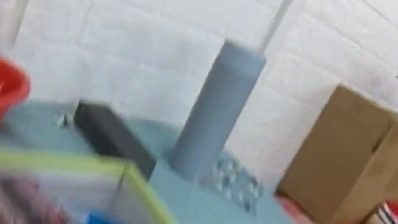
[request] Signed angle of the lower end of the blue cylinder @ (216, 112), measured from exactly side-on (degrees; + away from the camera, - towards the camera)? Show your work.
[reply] Ends: lower (185, 177); upper (246, 46)
Axis, upper to lower (right, down, forward): x=-0.39, y=0.89, z=0.24
Result: 14
